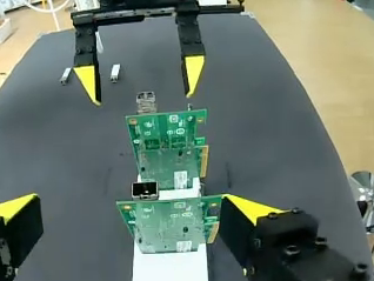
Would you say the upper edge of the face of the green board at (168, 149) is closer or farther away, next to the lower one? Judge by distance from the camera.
closer
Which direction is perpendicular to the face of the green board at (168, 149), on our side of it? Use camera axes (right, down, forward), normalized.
x=0.11, y=0.76, z=-0.65
